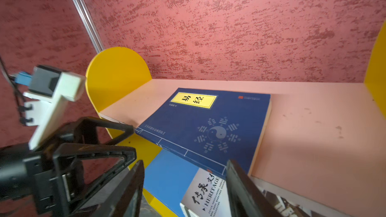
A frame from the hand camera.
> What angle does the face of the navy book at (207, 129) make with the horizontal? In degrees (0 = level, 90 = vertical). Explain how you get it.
Normal (right, down, forward): x=-0.26, y=-0.80, z=-0.55
Up: x=-0.22, y=-0.82, z=-0.53
Result: 3°.
